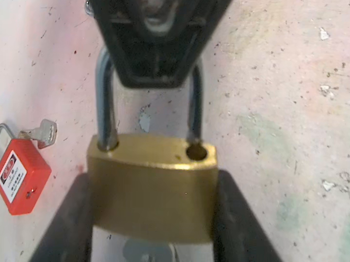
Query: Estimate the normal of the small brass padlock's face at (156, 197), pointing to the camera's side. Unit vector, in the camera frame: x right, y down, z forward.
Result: (-0.05, 0.61, -0.79)
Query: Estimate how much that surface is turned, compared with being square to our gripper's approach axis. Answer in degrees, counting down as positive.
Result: -9
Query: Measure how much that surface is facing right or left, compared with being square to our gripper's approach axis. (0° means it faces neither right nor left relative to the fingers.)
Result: 7 degrees left
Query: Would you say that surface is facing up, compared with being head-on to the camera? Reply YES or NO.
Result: NO
